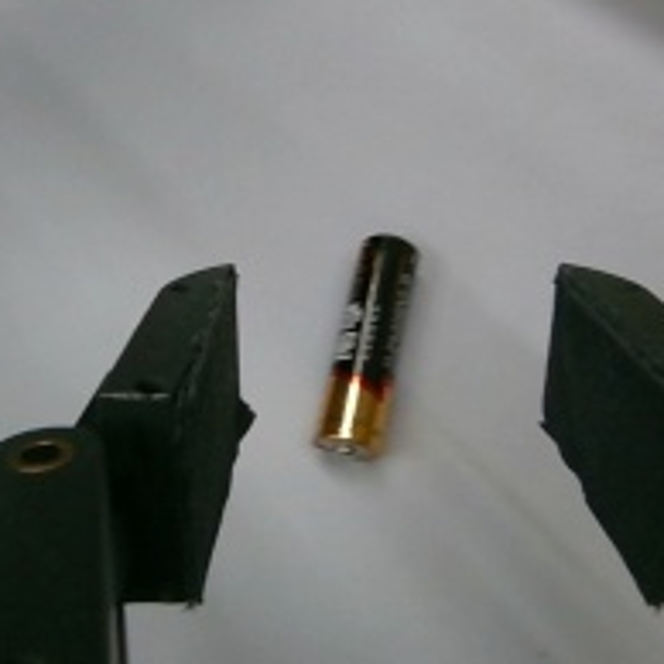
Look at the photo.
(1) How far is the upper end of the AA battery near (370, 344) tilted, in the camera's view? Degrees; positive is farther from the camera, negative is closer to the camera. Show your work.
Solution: Ends: upper (393, 236); lower (347, 455)
Axis, lower to upper (right, down, forward): [0.21, -0.92, 0.34]
Result: 20
